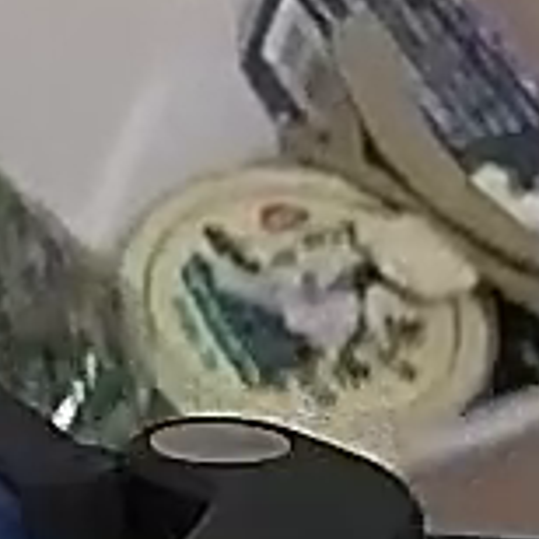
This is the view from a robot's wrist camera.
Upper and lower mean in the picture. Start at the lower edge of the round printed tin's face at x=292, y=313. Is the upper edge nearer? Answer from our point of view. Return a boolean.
False
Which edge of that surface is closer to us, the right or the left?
Left
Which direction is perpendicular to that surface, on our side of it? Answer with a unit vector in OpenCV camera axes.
x=0.21, y=-0.70, z=-0.69
